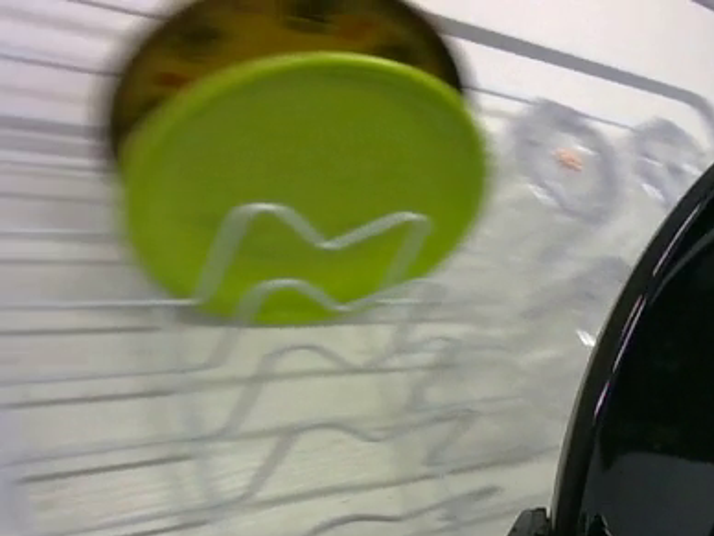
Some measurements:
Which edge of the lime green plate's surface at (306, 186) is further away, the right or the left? Right.
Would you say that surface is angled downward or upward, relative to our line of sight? Down.
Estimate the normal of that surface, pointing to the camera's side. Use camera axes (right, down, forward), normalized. [0.27, 0.74, -0.62]
